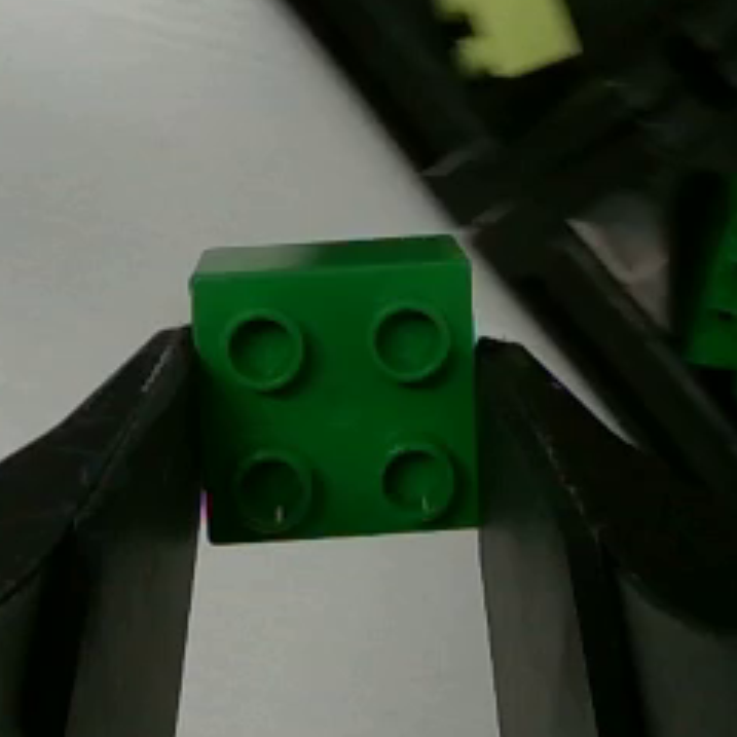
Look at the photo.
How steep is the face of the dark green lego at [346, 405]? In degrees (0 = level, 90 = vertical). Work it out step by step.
Normal (right, down, forward): (0.03, 0.25, -0.97)
Up: (0.02, 0.13, -0.99)
Result: 7 degrees
